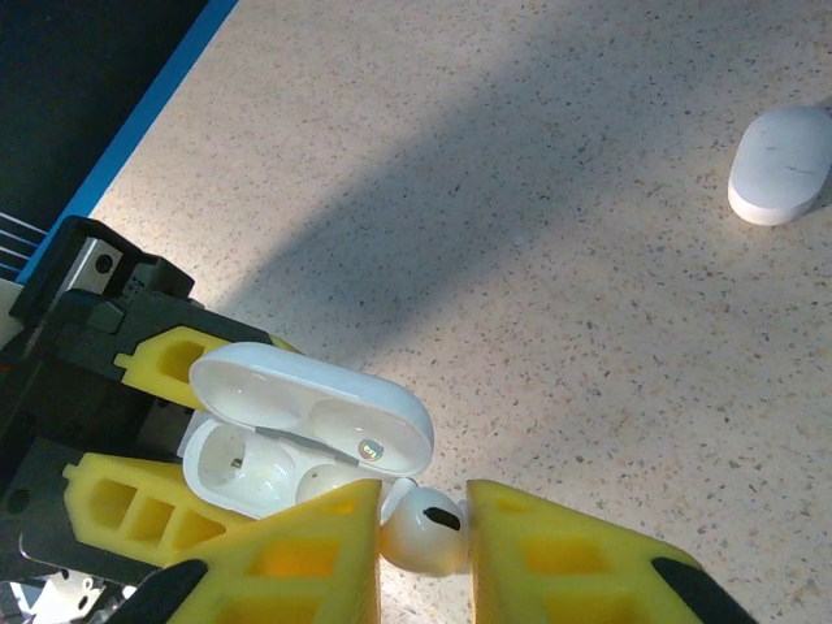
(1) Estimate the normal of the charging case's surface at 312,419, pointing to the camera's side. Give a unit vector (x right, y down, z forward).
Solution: (-0.26, 0.50, -0.83)
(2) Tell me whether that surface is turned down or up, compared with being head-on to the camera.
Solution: Down
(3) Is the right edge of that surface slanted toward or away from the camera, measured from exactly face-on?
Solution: Toward
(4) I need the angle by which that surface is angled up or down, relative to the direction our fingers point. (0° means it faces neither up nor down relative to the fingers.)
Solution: Down by 5 degrees
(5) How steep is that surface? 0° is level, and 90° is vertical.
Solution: 49 degrees
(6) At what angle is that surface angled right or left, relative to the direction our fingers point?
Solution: Left by 14 degrees
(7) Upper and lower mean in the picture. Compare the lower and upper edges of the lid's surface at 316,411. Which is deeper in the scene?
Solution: Lower
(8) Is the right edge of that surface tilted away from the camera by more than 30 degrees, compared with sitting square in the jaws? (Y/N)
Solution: N
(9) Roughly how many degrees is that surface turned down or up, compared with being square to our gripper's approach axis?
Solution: Down by 7 degrees
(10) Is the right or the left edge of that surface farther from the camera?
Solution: Left
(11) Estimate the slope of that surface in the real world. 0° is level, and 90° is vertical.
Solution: 50 degrees
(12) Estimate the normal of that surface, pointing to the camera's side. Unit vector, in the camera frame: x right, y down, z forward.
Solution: (-0.26, 0.52, -0.81)
